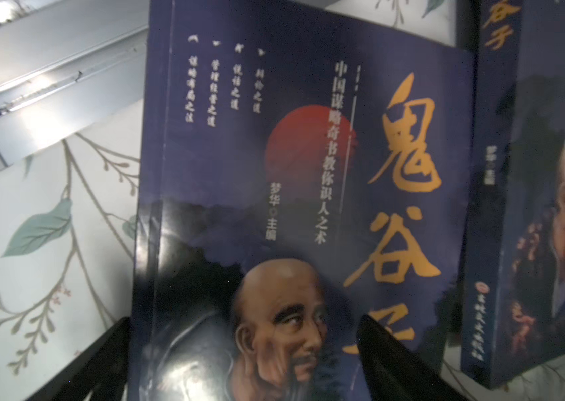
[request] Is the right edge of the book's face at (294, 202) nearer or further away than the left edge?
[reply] further away
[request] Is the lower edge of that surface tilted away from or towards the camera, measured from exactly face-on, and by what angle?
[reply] 5° away
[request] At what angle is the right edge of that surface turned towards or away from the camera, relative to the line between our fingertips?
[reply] 9° away
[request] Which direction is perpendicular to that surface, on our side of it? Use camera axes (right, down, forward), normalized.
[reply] (0.32, 0.07, -0.94)
